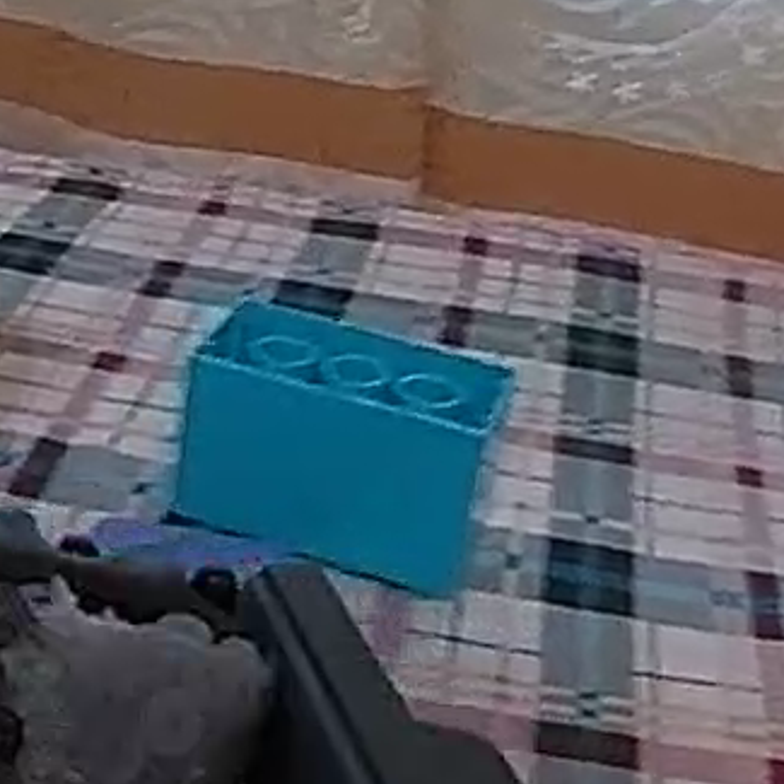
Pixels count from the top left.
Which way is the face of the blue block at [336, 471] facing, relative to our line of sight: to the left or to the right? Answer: Left.
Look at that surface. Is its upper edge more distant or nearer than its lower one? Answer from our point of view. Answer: Nearer.
